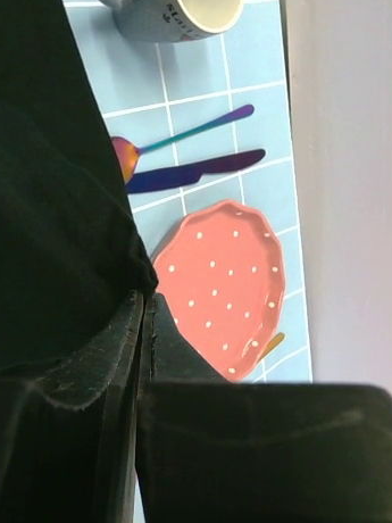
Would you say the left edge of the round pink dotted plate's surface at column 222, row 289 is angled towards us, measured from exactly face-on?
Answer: yes
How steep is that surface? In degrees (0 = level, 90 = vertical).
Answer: 2°
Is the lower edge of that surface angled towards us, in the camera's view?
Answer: no
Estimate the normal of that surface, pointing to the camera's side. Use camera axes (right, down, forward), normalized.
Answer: x=0.67, y=0.15, z=-0.72
